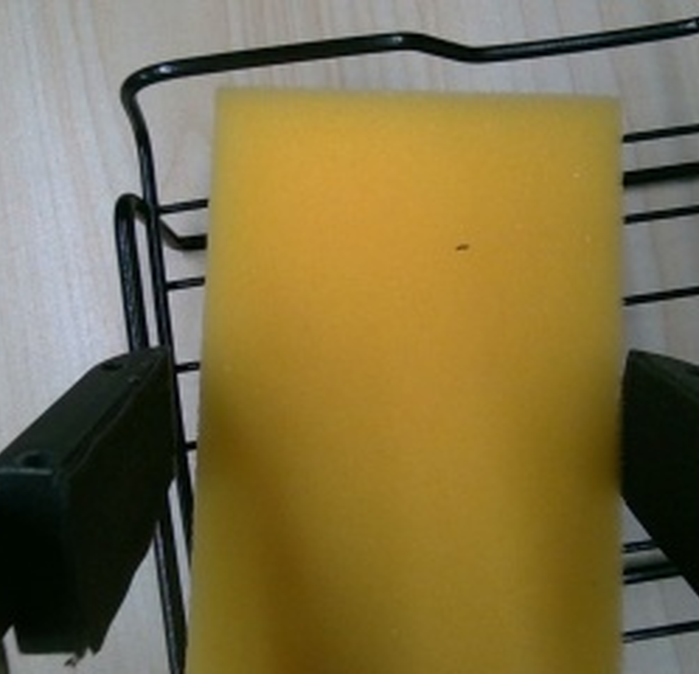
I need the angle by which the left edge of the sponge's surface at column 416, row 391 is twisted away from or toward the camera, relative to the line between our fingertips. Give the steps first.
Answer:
Normal (right, down, forward): (0.03, -0.08, -1.00)
Line between the fingertips: (1.00, 0.01, 0.03)
Result: 0 degrees
